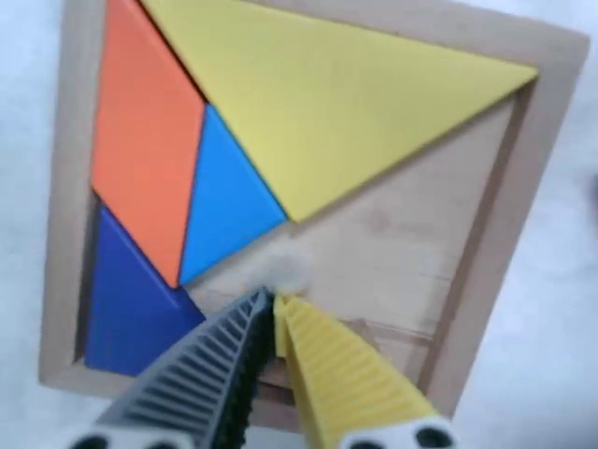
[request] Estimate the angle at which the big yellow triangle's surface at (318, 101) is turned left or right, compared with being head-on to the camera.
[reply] Right by 2°.
